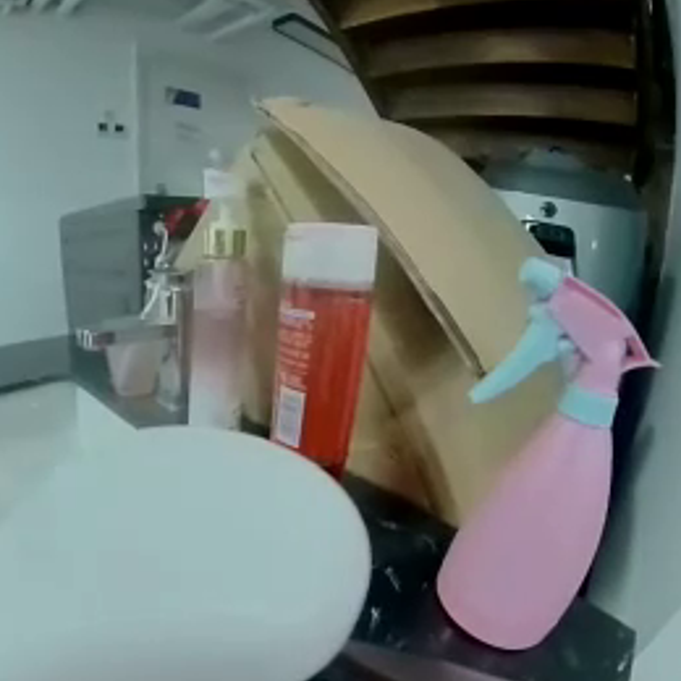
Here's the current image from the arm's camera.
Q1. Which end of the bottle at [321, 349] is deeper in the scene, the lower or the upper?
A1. The lower end.

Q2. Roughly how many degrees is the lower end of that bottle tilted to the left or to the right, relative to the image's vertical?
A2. 6 degrees to the left.

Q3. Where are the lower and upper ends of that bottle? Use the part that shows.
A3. [306, 469] and [330, 224]

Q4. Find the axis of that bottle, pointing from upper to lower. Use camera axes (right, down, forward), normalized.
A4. (-0.10, 0.98, 0.16)

